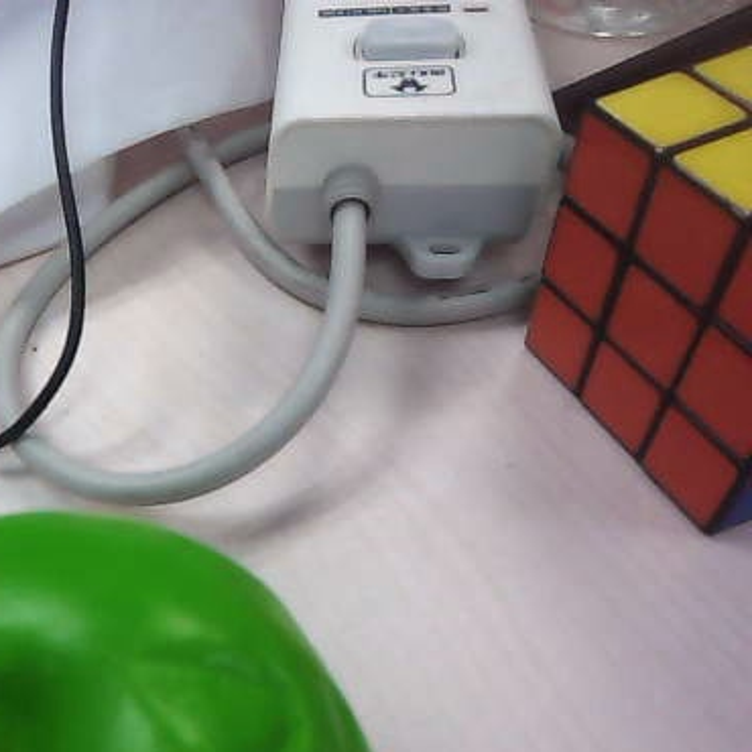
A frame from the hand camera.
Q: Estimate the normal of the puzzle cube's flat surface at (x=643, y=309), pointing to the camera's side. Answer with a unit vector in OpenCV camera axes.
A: x=-0.87, y=0.31, z=-0.39
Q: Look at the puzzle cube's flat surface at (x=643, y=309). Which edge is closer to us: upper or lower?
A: The upper edge.
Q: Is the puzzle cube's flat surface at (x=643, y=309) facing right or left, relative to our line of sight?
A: Left.
